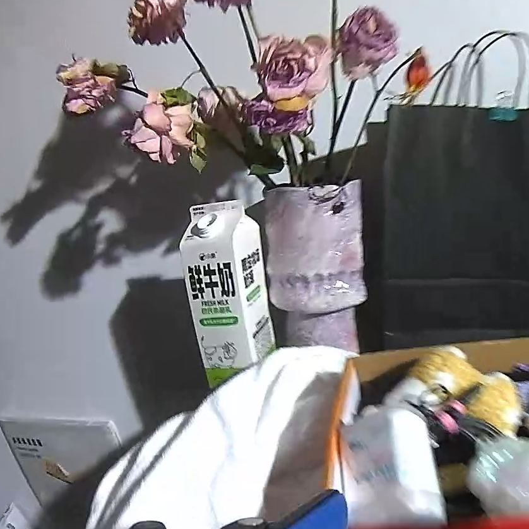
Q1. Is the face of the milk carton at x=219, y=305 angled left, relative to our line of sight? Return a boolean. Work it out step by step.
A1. Normal (right, down, forward): x=-0.34, y=0.26, z=-0.90
Result: true

